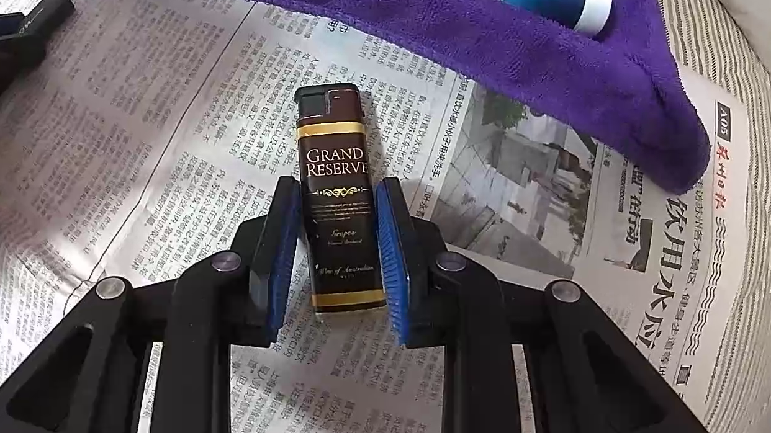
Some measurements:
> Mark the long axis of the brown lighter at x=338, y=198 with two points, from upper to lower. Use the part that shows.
x=328, y=83 and x=349, y=312
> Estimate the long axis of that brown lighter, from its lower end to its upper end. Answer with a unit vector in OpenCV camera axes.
(-0.12, -0.99, 0.12)
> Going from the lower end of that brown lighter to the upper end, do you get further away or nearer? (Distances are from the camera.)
Further away
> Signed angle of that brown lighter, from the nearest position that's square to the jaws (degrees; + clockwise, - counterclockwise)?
-7
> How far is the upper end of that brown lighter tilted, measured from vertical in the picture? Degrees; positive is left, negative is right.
5
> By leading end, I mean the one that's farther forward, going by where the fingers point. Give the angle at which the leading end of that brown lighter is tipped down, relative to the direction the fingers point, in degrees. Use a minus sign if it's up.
-49
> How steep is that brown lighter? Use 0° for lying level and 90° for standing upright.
1 degree
